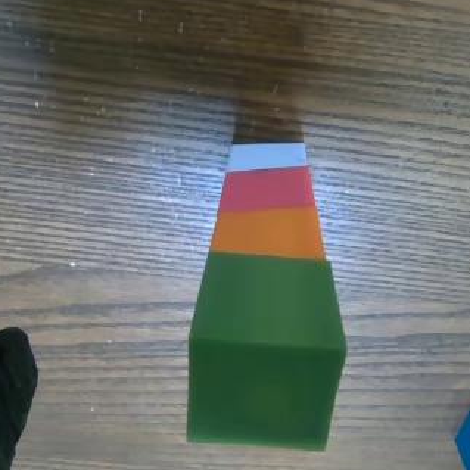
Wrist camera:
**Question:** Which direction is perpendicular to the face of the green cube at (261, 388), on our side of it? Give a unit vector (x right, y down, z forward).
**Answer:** [-0.08, 0.40, -0.91]

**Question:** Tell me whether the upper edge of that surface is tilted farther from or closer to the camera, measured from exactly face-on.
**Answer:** closer

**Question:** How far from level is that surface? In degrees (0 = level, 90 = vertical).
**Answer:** 6°

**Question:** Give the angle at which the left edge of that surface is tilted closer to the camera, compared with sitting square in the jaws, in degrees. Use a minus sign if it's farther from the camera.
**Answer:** 0

